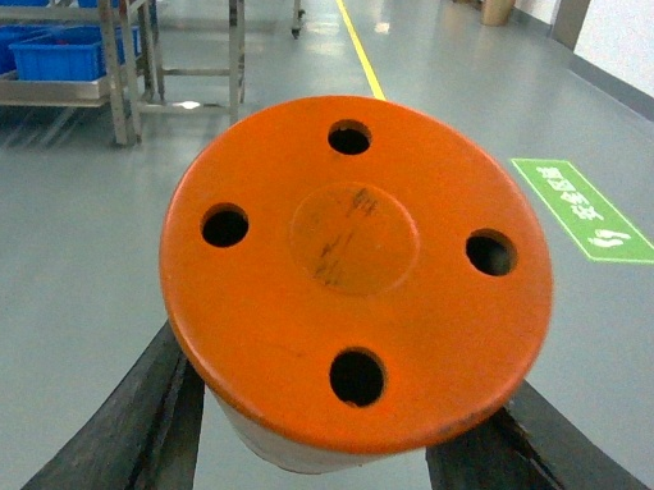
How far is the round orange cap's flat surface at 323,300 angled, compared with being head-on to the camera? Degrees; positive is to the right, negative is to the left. 6
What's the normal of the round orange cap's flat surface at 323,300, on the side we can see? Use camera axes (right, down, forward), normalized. x=0.12, y=-0.01, z=-0.99
